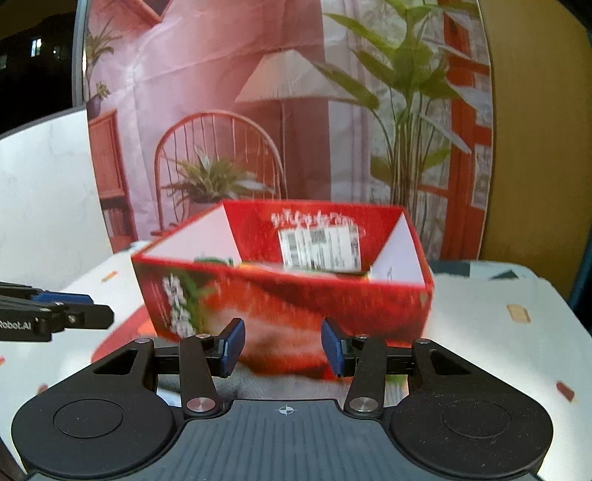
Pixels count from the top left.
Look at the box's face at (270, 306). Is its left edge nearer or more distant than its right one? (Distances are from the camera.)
more distant
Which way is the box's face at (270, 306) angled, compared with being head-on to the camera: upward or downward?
down
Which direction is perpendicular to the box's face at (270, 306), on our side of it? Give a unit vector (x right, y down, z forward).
[-0.27, 0.37, -0.89]
